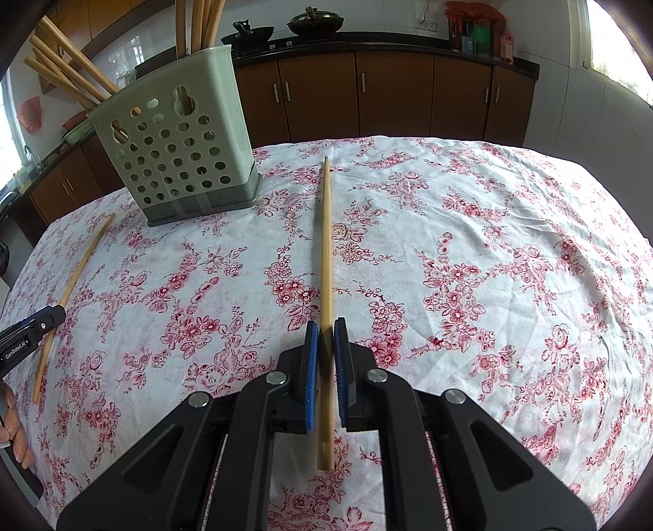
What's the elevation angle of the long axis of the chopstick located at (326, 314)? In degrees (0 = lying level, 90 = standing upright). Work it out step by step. Ends: upper (326, 157); lower (326, 470)
Axis, lower to upper (right, down, forward): (0.00, -0.74, 0.67)
Up: (-0.08, -0.65, -0.76)
Result: 1°
